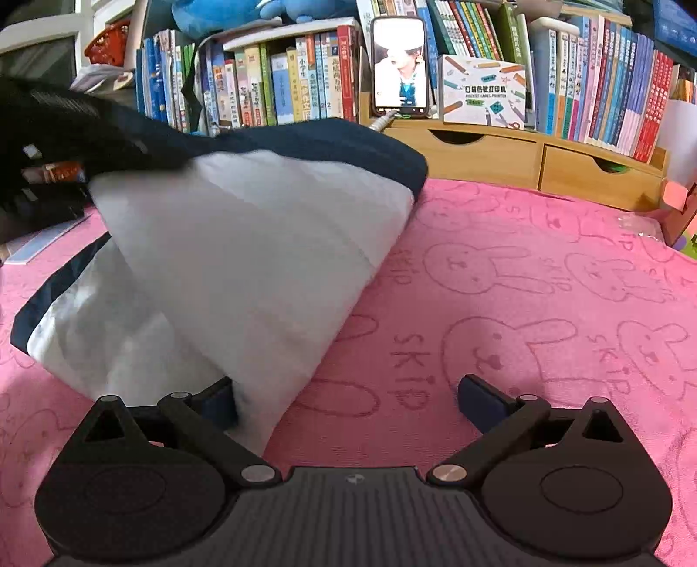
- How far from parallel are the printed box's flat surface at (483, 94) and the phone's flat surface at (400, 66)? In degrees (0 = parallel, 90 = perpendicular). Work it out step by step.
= Normal (right, down, forward): [-0.11, 0.52, -0.85]
Other normal: [-0.15, 0.32, -0.94]
Result: 13 deg
